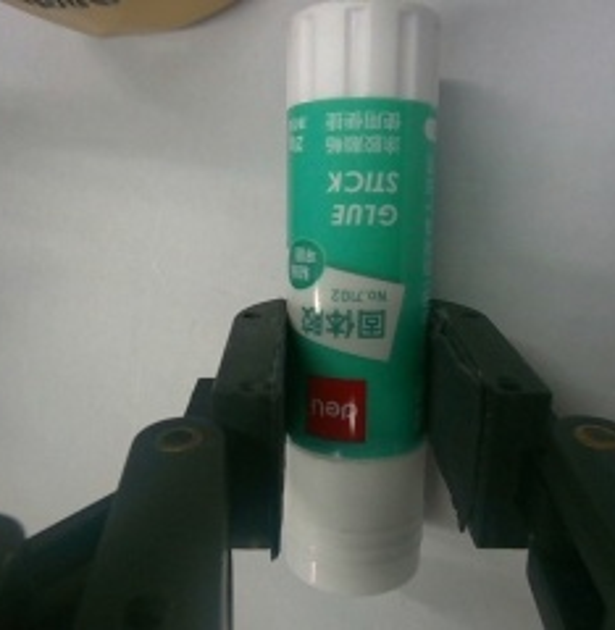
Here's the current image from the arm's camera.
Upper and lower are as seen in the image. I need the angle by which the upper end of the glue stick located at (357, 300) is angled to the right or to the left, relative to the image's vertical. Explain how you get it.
Ends: upper (369, 0); lower (345, 593)
Result: Right by 2 deg
